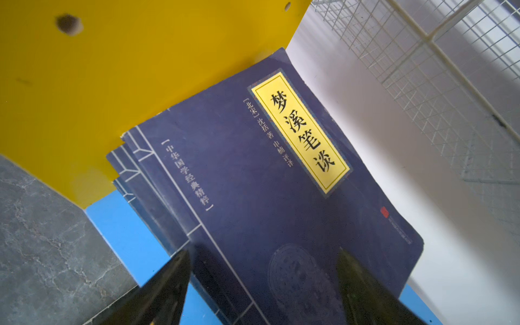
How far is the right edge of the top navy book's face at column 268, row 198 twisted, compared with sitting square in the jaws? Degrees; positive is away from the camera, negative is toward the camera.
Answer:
15
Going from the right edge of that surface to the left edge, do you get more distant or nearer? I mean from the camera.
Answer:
nearer
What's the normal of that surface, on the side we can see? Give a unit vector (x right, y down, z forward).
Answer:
x=0.26, y=-0.24, z=-0.94
